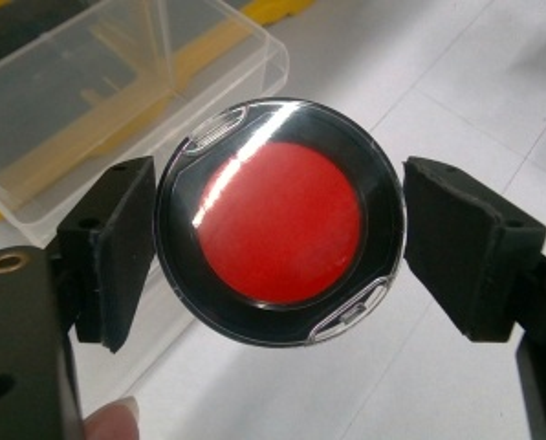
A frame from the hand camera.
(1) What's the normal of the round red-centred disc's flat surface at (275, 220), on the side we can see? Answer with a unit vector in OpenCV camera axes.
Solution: [0.07, -0.18, -0.98]
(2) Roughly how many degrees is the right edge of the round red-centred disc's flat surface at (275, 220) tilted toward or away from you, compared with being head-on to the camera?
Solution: 4° away from me
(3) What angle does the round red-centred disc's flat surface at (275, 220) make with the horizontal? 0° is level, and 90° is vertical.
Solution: 16°
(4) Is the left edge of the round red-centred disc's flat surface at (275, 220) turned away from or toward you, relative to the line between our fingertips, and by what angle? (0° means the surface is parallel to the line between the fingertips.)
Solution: 1° toward me
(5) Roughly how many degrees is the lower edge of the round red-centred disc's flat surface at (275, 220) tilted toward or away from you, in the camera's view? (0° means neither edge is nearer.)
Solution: 10° toward me
